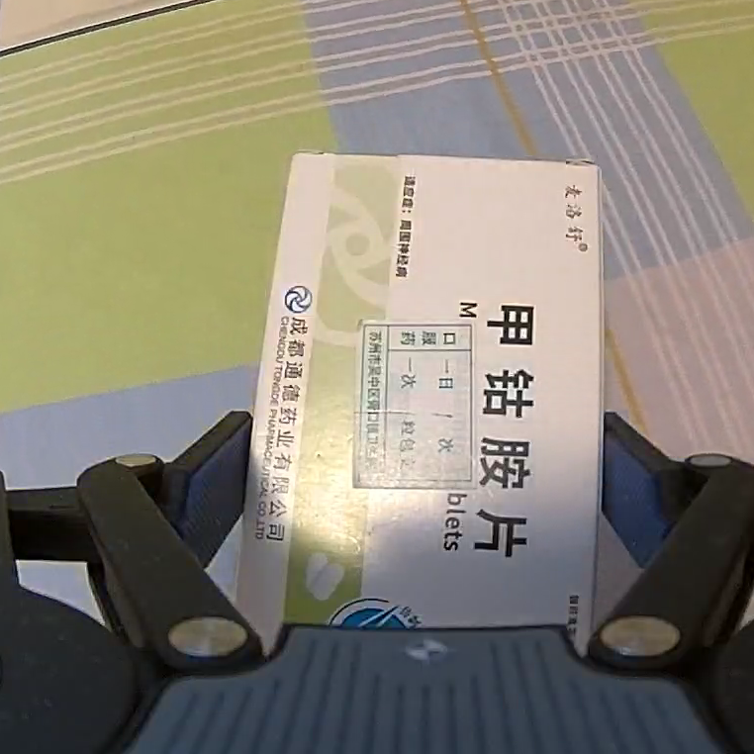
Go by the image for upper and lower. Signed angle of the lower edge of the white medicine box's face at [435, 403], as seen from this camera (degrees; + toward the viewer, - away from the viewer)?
10
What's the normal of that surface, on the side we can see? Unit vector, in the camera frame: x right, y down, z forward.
x=-0.10, y=-0.21, z=-0.97
